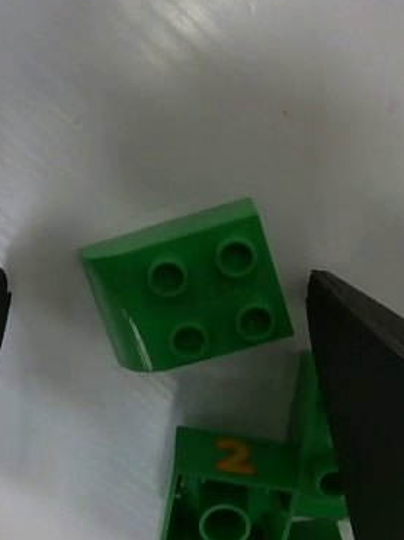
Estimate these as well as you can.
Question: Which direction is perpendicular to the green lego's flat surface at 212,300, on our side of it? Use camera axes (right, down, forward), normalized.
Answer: [-0.01, 0.31, -0.95]

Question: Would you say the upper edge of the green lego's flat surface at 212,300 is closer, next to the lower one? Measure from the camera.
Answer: yes

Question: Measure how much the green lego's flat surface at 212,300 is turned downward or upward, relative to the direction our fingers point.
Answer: 38 degrees upward

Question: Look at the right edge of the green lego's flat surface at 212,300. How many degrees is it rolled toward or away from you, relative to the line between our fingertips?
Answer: 2 degrees toward me

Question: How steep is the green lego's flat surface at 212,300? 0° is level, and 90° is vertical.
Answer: 0 degrees

